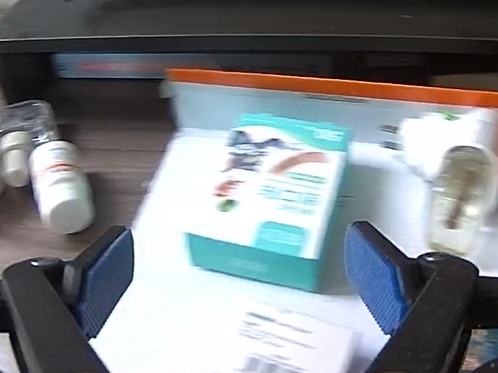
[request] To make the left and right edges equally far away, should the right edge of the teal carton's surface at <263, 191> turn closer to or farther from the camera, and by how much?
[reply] turn it 5° farther from the camera
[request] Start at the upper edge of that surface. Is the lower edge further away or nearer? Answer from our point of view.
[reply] nearer
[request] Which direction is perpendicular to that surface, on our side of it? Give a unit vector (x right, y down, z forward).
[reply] [-0.08, -0.67, -0.73]
